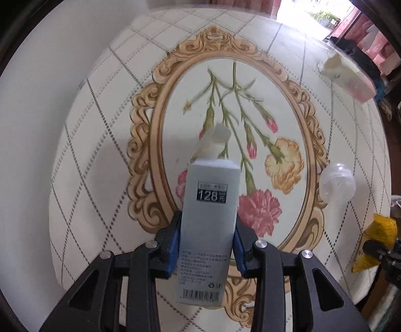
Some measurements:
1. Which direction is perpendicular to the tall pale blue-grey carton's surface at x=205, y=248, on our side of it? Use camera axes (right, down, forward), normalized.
[-0.07, -0.24, -0.97]
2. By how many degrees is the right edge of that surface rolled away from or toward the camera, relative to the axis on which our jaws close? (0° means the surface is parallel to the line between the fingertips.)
Toward by 3 degrees
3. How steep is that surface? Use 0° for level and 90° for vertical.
3 degrees
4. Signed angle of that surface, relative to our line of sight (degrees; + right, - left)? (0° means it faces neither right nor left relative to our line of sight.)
-2
